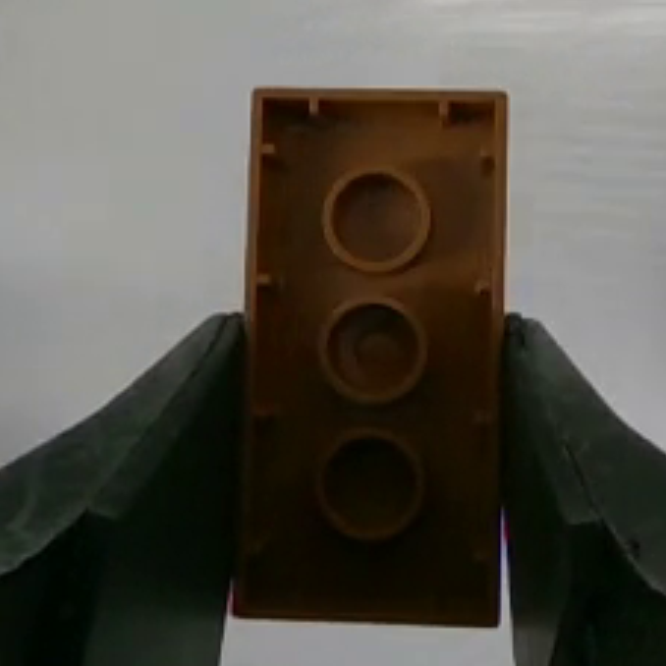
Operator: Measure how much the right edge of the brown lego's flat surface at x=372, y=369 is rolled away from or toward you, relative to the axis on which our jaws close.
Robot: 2° away from me
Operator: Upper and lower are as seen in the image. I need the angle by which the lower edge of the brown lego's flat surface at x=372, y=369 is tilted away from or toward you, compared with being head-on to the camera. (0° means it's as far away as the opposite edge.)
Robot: 7° toward me
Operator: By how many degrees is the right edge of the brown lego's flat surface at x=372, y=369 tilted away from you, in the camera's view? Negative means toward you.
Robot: -1
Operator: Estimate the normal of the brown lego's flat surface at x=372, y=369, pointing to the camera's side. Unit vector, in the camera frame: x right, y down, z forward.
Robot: (-0.05, -0.16, -0.99)
